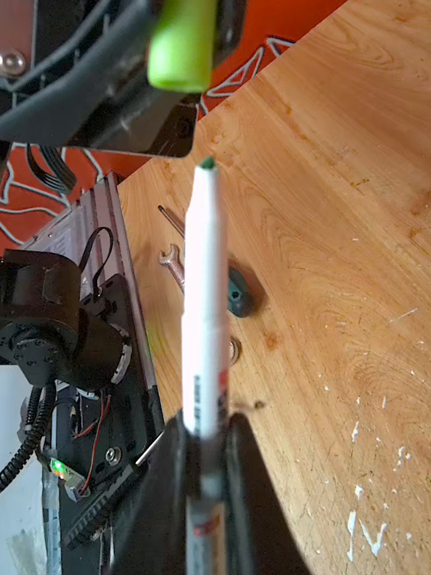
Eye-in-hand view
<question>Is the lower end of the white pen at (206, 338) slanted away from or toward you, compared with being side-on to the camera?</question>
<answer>Away from me.</answer>
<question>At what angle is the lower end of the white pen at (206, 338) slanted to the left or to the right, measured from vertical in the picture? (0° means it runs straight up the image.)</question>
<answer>0°.</answer>
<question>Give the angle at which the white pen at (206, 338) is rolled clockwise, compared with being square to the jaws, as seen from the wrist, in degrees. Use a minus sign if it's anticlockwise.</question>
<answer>0</answer>
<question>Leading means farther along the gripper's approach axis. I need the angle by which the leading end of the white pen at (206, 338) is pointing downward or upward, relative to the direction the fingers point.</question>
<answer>71° upward.</answer>
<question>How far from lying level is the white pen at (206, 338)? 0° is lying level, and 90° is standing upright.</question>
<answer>41°.</answer>
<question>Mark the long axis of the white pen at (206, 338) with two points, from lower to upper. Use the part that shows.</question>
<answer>(204, 574) and (207, 157)</answer>
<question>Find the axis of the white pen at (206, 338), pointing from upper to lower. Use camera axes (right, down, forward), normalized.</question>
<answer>x=-0.01, y=0.95, z=0.31</answer>
